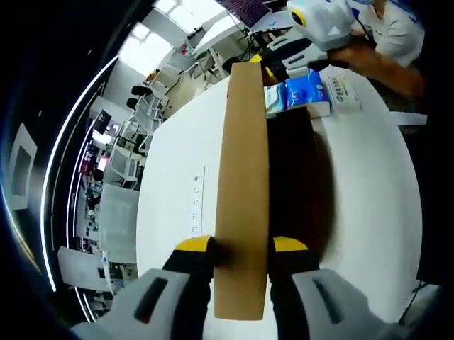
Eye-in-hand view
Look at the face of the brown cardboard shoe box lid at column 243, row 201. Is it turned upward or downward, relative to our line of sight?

up

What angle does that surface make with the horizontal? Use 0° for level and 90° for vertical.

27 degrees

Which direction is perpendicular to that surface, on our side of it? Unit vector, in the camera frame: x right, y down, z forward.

[-0.19, -0.35, -0.92]

